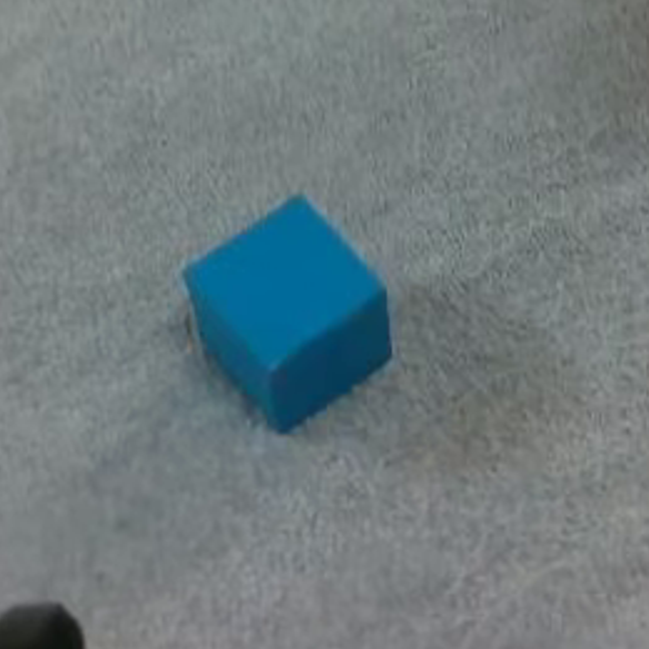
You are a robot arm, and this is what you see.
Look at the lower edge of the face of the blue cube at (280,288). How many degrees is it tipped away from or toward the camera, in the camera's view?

toward by 25 degrees

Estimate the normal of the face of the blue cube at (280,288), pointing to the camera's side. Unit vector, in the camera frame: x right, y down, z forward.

(-0.07, -0.40, -0.91)

